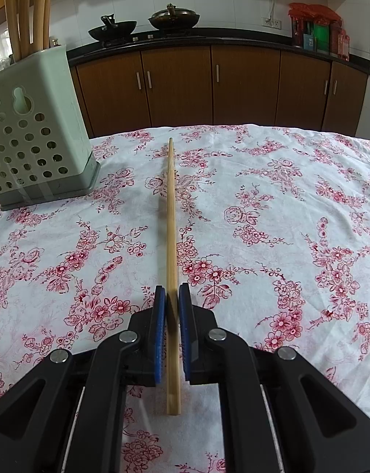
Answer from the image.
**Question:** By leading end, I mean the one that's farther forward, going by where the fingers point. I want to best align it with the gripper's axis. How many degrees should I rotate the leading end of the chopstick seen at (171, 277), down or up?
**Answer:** Turn it 35° down.

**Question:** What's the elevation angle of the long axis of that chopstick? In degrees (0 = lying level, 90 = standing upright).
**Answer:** 0°.

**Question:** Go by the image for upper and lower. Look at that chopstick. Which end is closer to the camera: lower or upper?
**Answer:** Lower.

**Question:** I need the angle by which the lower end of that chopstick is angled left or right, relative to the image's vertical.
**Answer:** 1° right.

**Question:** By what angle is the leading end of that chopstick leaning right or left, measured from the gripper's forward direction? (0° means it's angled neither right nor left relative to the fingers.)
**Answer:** 1° left.

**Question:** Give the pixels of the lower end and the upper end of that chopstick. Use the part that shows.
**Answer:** (173, 415) and (170, 138)

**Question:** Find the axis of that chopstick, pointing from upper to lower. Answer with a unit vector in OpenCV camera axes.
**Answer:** (0.05, 0.76, -0.64)

